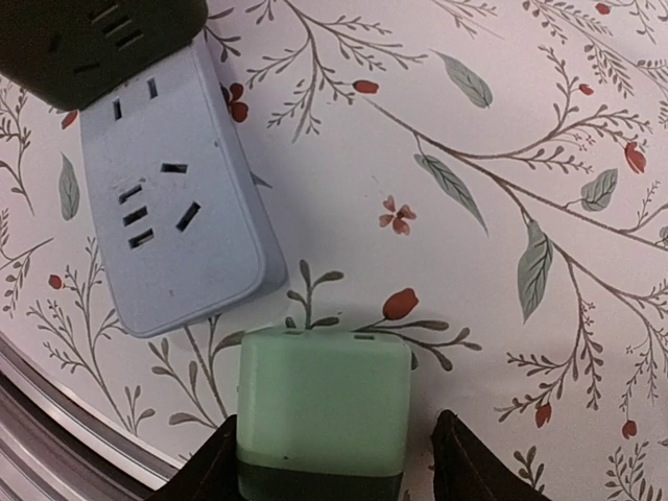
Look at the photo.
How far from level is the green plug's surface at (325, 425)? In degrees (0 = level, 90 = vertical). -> 2 degrees
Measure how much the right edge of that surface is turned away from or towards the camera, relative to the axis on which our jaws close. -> 2 degrees towards
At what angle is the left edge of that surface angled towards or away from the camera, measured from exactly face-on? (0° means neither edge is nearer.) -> 4 degrees away
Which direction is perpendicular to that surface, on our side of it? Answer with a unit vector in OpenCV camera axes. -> x=-0.05, y=-0.14, z=-0.99
